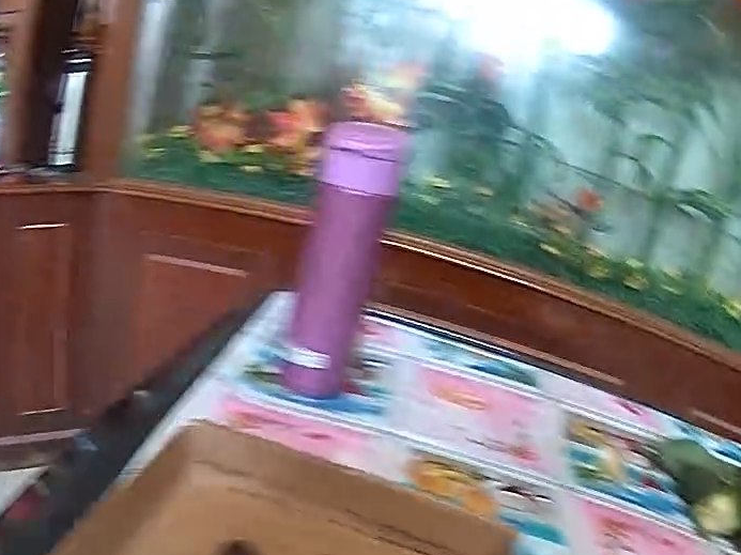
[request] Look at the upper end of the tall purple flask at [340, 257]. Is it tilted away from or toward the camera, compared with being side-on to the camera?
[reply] Toward the camera.
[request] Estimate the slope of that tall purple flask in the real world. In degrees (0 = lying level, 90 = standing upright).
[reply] 90 degrees.
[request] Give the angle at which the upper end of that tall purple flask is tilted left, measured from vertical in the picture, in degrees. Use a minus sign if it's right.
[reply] -14
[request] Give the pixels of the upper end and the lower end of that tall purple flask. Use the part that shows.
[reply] [375, 119] and [306, 397]
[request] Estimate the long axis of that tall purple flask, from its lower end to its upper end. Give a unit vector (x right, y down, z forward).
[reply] (0.25, -0.94, -0.24)
